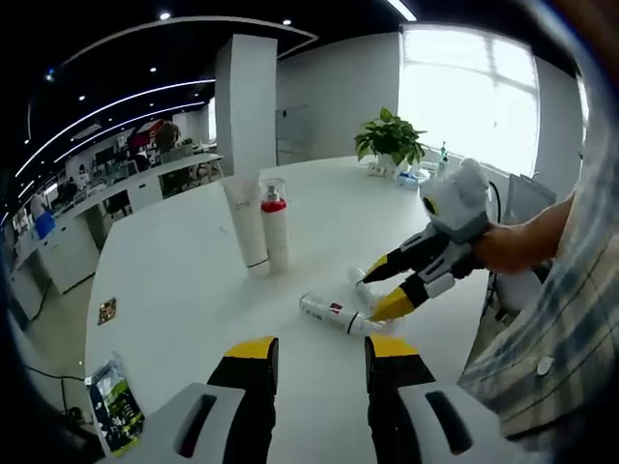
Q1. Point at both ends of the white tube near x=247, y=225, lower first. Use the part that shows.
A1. x=259, y=275 and x=238, y=174

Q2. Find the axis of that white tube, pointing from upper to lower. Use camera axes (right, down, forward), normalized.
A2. (0.05, 0.88, 0.48)

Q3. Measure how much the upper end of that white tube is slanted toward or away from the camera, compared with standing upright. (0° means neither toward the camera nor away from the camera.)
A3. Away from the camera by 1 degree

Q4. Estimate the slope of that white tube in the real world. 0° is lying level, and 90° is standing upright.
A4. 86 degrees

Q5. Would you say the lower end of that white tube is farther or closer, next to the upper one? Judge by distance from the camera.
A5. Farther

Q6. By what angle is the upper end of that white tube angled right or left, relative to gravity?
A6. Left by 4 degrees

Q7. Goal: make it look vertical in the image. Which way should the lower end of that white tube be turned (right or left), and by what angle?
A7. Turn it left by 12 degrees

